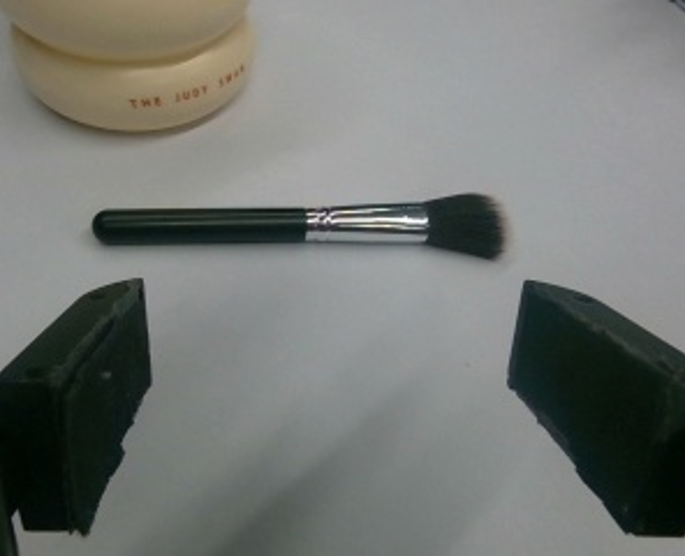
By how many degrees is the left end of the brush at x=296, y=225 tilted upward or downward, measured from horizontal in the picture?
1 deg downward.
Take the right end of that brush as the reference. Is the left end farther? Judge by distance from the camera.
No.
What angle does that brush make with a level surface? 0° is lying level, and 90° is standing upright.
0 deg.
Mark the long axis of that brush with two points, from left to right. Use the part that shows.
x=93, y=228 and x=503, y=223
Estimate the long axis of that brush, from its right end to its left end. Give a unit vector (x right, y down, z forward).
x=-0.97, y=0.03, z=-0.24
